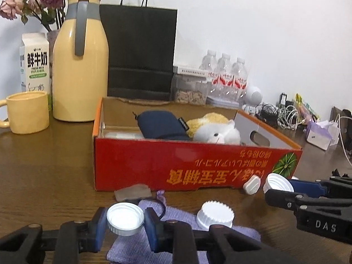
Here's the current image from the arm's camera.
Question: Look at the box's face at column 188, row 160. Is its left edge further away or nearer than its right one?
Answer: Nearer.

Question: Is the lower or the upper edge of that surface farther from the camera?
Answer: Lower.

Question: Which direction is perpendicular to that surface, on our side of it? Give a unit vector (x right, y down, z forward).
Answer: x=0.29, y=0.39, z=-0.87

